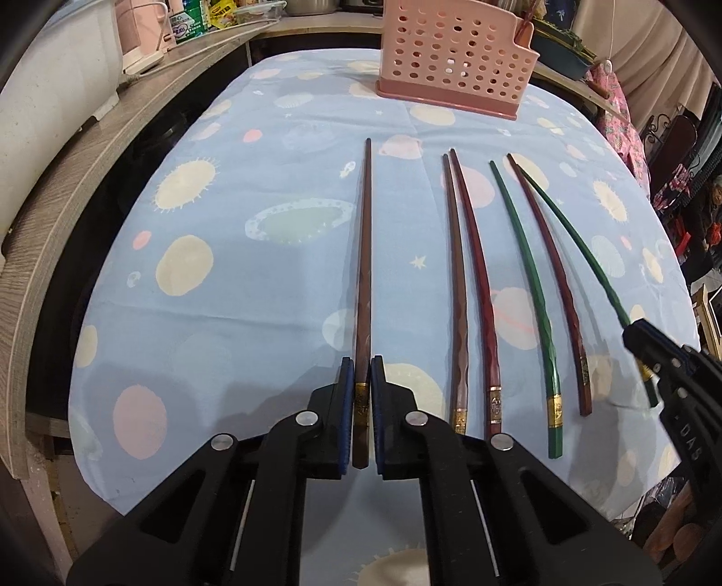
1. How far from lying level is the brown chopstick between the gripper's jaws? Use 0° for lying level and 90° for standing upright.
3°.
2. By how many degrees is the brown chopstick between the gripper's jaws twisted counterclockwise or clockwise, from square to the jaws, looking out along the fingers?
Clockwise by 2°.
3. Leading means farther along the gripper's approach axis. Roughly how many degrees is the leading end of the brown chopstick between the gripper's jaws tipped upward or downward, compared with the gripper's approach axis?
Upward by 46°.
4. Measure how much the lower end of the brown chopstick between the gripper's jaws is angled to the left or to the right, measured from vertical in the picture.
To the left by 1°.
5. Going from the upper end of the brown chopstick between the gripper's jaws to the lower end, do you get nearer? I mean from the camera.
Yep.
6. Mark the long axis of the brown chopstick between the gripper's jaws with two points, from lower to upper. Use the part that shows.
(x=359, y=468) and (x=368, y=138)
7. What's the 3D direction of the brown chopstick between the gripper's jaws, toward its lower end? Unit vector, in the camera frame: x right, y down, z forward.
[-0.03, 0.88, -0.48]
